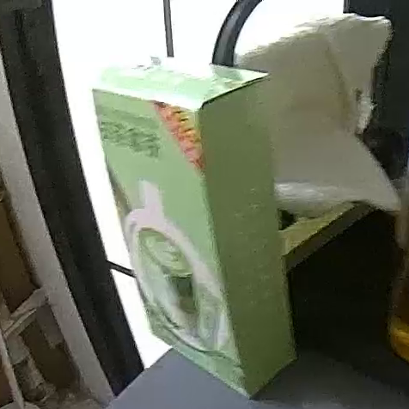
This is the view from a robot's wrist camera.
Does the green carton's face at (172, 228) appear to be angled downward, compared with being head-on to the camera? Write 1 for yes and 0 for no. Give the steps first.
Normal (right, down, forward): (-0.76, 0.44, -0.47)
Result: 1
